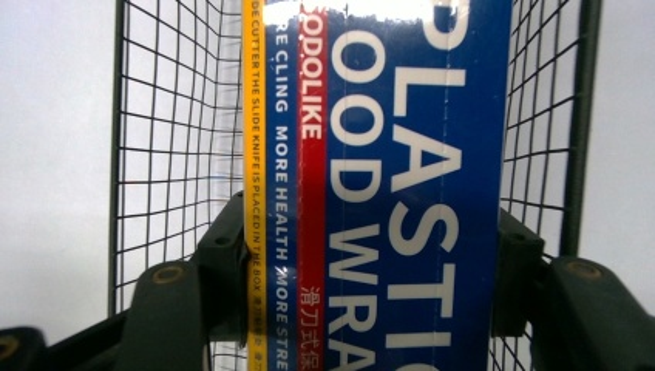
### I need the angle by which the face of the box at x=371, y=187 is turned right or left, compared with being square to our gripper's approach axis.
left by 2 deg

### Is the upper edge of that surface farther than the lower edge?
no

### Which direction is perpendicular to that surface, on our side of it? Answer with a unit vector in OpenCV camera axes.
[-0.03, 0.16, -0.99]

